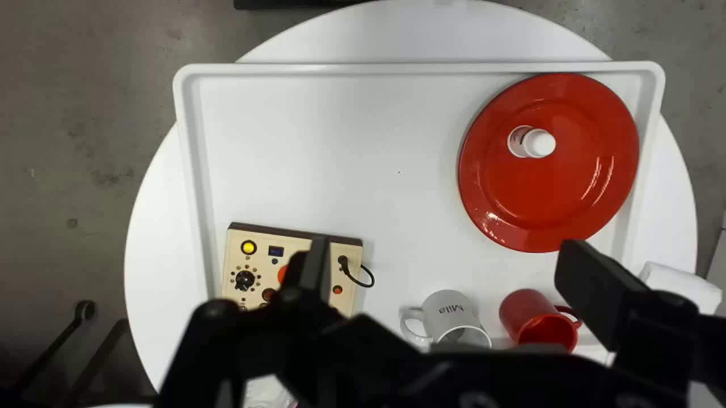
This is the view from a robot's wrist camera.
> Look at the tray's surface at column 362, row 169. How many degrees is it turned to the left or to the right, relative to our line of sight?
2 degrees right
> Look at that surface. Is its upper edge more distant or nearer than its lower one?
Nearer
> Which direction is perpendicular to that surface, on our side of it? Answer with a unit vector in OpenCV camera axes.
x=0.04, y=0.29, z=-0.96
